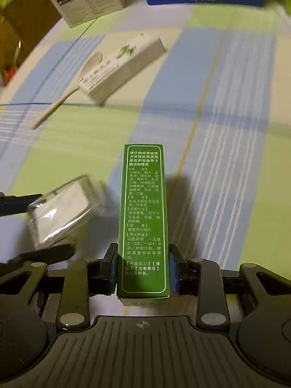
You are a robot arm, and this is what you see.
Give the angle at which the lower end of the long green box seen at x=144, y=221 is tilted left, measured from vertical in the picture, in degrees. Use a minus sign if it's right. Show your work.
Ends: lower x=145, y=298; upper x=142, y=143
Result: -1

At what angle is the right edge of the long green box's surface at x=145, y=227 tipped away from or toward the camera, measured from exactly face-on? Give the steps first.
Normal (right, down, forward): x=0.04, y=-0.44, z=-0.90
Result: 2° away.

